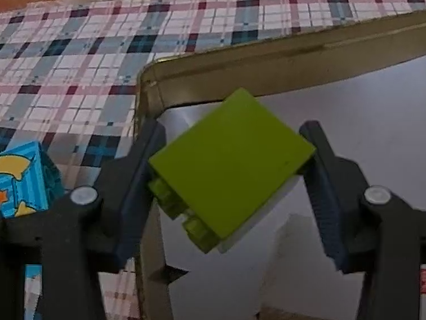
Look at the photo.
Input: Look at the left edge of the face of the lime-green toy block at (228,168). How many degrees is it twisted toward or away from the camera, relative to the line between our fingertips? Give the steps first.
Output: Normal (right, down, forward): x=-0.01, y=-0.37, z=-0.93
Line between the fingertips: x=1.00, y=0.01, z=-0.03
Result: 1° toward the camera
